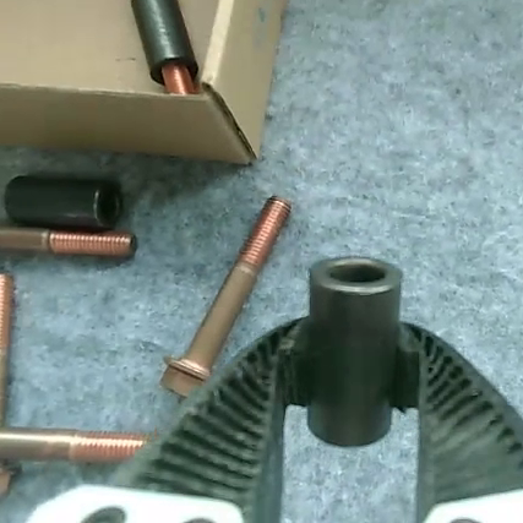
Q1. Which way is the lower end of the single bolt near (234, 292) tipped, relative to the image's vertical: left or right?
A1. Left

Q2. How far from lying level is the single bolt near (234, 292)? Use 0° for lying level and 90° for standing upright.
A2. 6 degrees

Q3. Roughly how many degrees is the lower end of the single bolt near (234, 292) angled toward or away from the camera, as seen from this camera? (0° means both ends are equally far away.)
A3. Toward the camera by 9 degrees

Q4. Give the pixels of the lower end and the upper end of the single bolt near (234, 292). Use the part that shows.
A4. (179, 395) and (283, 198)

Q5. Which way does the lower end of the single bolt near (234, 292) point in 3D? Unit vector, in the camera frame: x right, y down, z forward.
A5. [-0.44, 0.87, -0.22]

